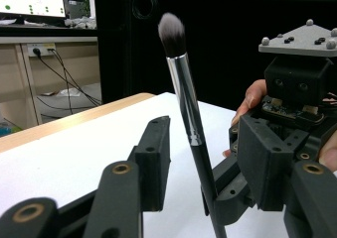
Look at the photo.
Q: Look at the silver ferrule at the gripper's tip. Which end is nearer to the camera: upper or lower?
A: upper
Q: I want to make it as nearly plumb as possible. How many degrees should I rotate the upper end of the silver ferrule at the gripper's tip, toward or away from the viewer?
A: turn it away from the viewer by 6 degrees
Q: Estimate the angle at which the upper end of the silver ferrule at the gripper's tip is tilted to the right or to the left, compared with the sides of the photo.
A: left by 13 degrees
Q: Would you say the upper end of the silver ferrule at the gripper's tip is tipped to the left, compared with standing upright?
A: yep
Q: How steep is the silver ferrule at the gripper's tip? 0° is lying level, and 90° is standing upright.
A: 72 degrees
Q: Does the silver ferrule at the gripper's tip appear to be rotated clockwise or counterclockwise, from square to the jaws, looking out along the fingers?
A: CCW
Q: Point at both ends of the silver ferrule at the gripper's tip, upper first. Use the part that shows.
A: x=177, y=55 and x=197, y=145
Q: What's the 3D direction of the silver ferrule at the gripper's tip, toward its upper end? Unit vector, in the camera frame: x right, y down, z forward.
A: (-0.24, -0.85, -0.48)
